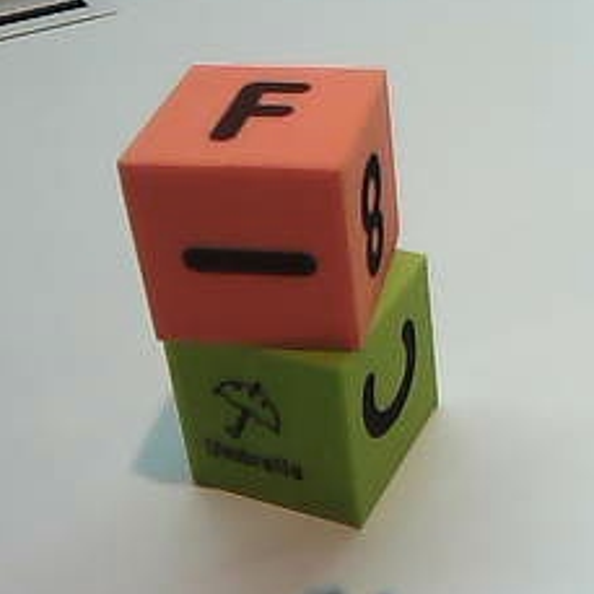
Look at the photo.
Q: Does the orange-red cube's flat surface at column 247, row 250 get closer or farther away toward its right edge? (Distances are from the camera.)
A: Closer
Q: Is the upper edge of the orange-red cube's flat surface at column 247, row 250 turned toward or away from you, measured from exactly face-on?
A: Toward
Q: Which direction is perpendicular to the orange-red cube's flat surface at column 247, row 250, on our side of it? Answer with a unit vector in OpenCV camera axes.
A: x=-0.25, y=0.58, z=-0.78
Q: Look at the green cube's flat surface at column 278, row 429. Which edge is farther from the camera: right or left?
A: Left
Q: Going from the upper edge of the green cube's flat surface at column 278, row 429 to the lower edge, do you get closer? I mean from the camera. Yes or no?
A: No
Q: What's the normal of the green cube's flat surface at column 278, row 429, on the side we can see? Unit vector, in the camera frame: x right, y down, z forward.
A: x=-0.48, y=0.56, z=-0.68
